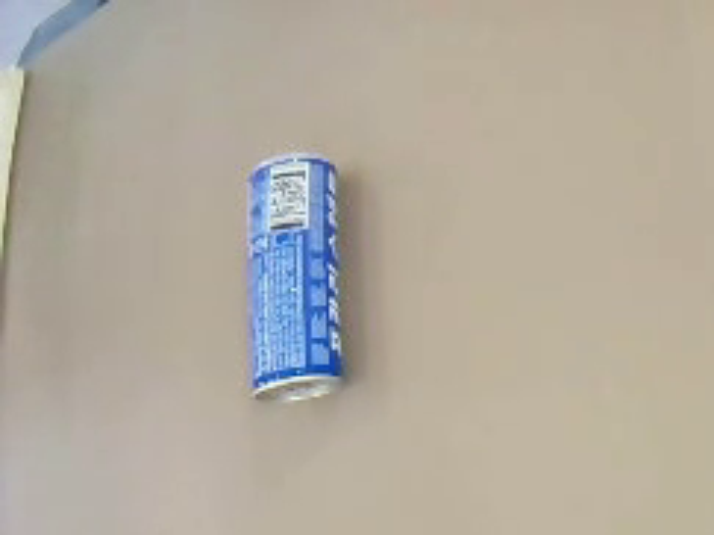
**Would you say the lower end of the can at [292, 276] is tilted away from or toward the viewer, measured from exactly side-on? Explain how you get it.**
Ends: lower [294, 398]; upper [296, 155]
Axis, upper to lower (right, down, forward): [0.04, 0.97, -0.25]
Result: Toward

